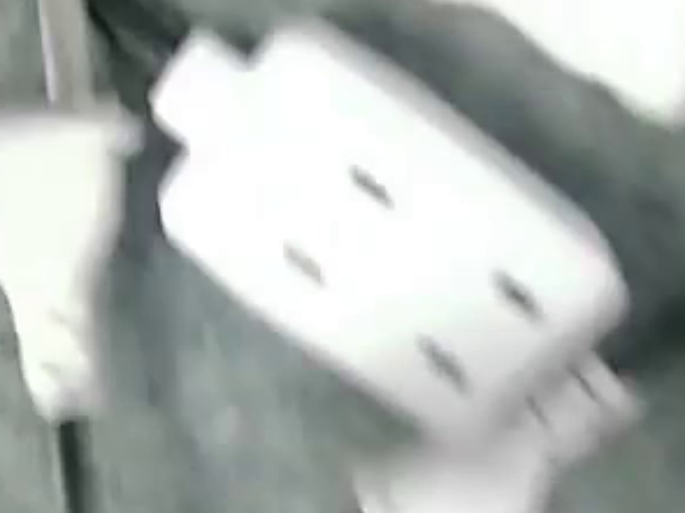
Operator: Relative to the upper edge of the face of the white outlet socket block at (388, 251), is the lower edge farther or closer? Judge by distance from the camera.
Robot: Farther.
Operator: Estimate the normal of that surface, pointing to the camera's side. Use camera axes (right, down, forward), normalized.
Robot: [0.07, 0.35, -0.93]
